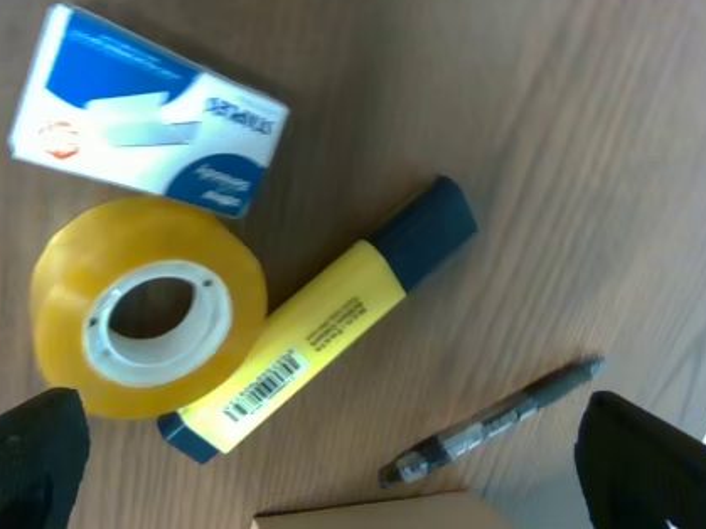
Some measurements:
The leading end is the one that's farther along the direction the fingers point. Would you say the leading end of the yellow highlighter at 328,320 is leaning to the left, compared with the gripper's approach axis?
No
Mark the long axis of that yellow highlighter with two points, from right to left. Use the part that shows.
462,190 and 183,460
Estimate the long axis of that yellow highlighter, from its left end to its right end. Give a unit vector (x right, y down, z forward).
x=0.72, y=-0.69, z=0.12
